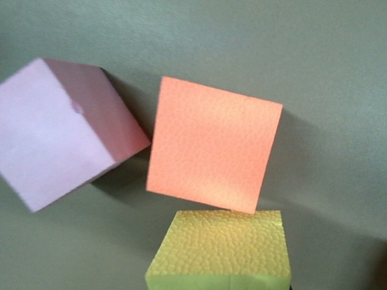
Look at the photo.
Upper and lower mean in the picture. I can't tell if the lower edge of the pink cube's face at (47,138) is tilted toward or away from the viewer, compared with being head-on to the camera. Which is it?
away
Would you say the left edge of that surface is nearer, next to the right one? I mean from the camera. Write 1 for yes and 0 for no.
0
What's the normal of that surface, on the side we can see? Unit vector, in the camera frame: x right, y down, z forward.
(-0.17, 0.15, -0.97)
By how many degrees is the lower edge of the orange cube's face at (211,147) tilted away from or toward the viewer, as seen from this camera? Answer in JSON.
{"direction": "away", "degrees": 10}
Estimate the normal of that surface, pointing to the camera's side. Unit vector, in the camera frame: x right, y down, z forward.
(-0.19, 0.16, -0.97)
